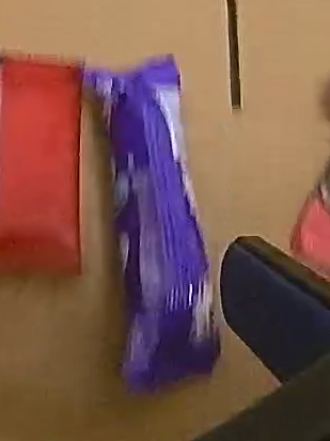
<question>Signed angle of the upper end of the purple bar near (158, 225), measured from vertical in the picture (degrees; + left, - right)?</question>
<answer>8</answer>
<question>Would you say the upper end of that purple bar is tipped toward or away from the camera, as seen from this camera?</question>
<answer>Away from the camera.</answer>
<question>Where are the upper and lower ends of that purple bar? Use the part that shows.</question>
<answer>(133, 62) and (179, 389)</answer>
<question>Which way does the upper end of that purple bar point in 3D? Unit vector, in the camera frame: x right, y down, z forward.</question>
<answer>[-0.15, -0.95, 0.28]</answer>
